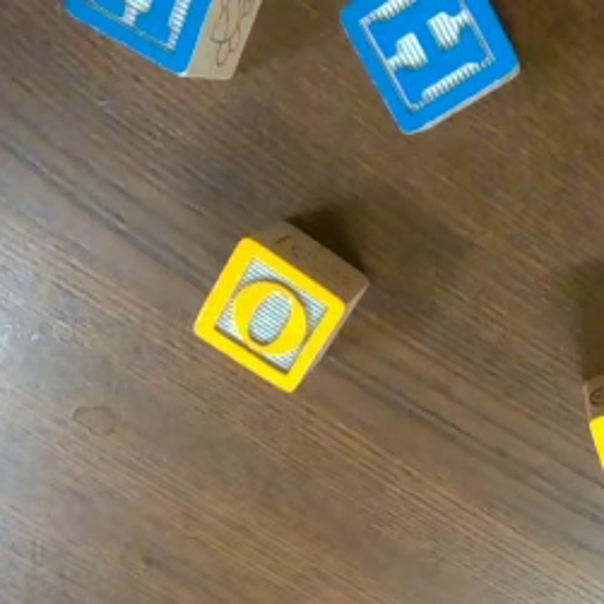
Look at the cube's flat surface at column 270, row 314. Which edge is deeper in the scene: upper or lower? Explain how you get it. Normal (right, down, forward): (-0.26, 0.22, -0.94)
Result: lower
